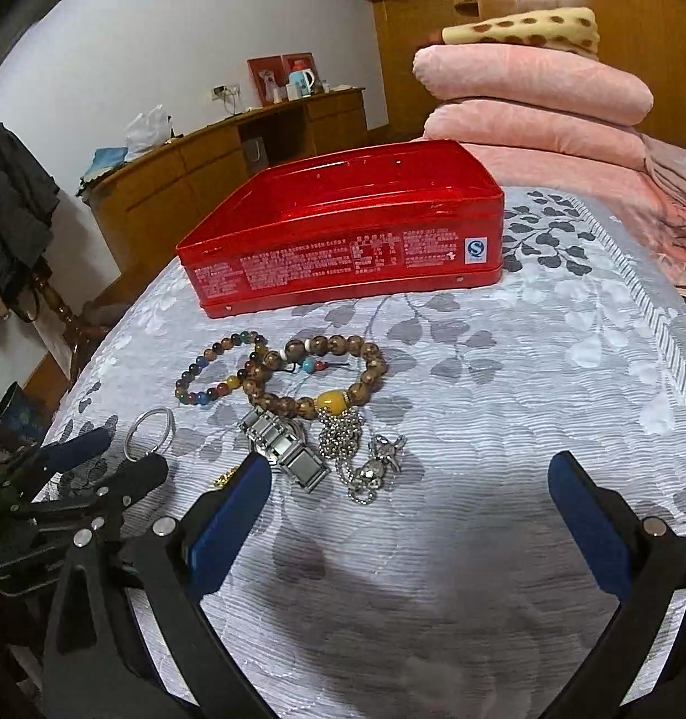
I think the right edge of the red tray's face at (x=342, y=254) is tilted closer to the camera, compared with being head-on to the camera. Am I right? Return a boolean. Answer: true
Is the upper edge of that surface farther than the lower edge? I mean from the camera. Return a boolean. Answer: false
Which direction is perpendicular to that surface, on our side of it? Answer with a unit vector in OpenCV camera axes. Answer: [-0.11, 0.71, -0.69]
